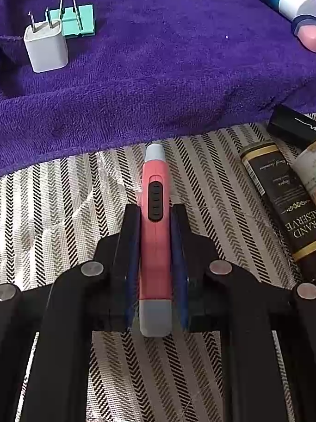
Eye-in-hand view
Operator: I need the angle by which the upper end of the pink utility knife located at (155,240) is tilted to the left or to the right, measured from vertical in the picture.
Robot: 0°.
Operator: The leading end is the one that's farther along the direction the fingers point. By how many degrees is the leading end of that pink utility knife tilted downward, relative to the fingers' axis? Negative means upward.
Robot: -40
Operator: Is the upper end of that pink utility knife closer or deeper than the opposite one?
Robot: Deeper.
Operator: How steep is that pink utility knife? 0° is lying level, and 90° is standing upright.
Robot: 3°.
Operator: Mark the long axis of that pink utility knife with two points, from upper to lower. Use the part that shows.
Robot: (154,143) and (156,336)
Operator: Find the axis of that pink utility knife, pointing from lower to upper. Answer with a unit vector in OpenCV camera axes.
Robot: [-0.01, -0.93, 0.35]
